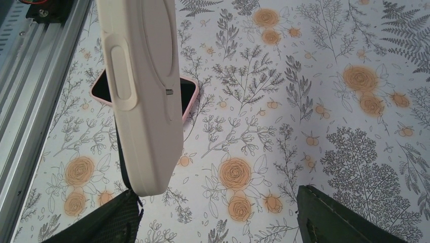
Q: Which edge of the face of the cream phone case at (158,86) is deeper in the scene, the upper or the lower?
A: The upper edge.
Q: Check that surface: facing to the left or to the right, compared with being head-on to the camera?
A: To the right.
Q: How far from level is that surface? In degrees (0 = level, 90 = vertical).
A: 89 degrees.
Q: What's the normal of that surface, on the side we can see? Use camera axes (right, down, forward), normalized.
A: (0.99, -0.08, -0.07)
